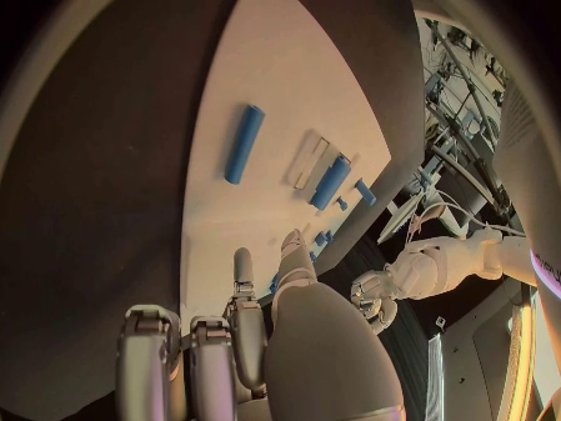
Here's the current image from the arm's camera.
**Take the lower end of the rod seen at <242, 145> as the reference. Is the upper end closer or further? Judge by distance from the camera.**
closer

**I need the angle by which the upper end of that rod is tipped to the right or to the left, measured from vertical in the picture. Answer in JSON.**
{"direction": "right", "degrees": 20}

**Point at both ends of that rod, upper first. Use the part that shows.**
<257, 107> and <229, 182>

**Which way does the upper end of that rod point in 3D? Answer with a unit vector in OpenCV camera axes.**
(0.48, -0.81, -0.34)

